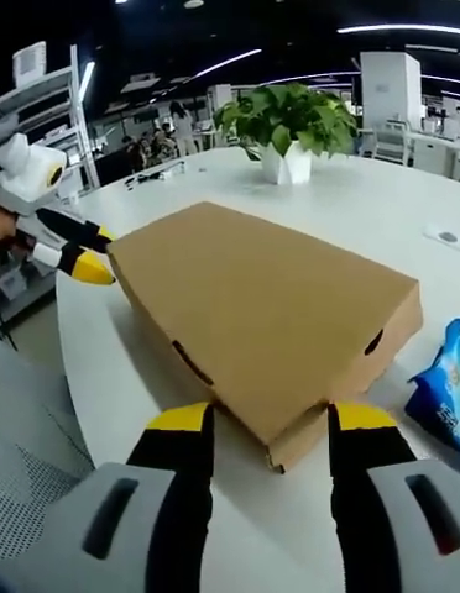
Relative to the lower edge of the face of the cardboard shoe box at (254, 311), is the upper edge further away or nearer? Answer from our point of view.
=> further away
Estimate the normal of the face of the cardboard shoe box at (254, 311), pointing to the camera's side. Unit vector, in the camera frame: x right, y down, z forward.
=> x=-0.19, y=-0.76, z=-0.62
